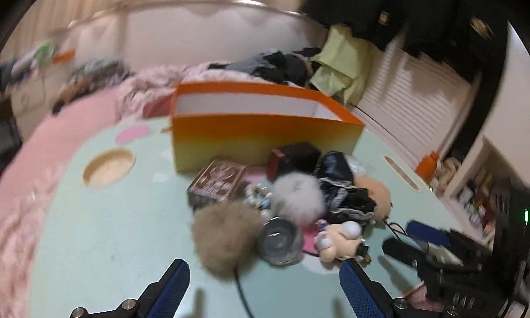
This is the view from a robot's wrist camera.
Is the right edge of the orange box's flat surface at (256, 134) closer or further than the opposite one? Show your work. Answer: Normal (right, down, forward): x=0.30, y=0.63, z=-0.72
Result: further
